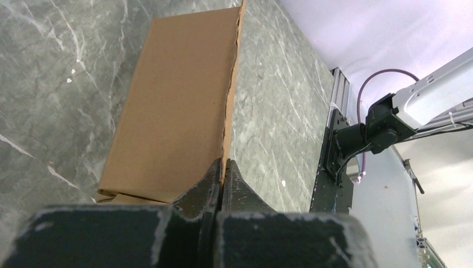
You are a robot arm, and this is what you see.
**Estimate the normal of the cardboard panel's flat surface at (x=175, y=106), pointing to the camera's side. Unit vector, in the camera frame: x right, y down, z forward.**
x=-0.22, y=-0.43, z=-0.88

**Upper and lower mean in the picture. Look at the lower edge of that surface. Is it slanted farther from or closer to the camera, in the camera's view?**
Closer to the camera

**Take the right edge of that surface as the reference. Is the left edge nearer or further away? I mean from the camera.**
Further away

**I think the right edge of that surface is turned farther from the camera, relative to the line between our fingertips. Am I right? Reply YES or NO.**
NO

